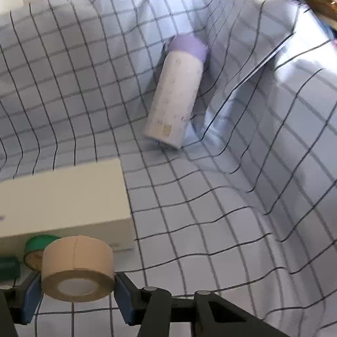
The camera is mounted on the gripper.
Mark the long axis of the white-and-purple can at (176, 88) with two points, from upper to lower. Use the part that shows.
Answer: (188, 33) and (162, 144)
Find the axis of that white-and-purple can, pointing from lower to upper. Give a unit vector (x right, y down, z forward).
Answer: x=0.31, y=-0.95, z=0.04
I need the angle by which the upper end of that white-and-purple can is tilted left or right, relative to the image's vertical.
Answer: 14 degrees right
